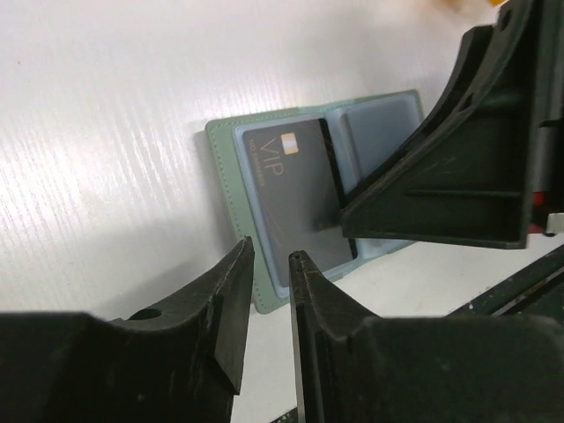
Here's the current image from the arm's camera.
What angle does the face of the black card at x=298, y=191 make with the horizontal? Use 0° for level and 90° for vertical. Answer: 3 degrees.
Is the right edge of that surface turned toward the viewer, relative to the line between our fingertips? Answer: No.
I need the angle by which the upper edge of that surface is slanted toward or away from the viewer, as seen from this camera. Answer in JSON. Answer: {"direction": "away", "degrees": 7}
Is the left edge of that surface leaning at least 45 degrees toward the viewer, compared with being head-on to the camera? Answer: No.
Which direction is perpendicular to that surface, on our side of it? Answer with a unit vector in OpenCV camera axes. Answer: (0.37, -0.06, -0.93)
